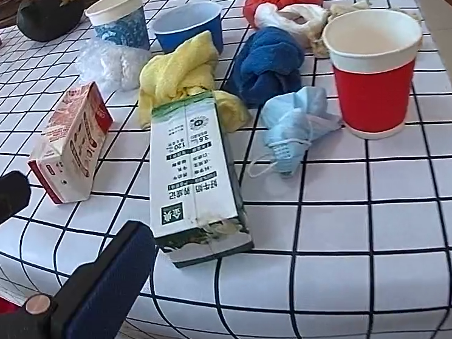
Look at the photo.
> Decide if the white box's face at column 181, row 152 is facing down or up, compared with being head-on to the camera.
up
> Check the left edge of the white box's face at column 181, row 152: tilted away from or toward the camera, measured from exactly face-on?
away
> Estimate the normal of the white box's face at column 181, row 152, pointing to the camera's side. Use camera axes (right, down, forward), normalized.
[-0.28, -0.65, -0.70]
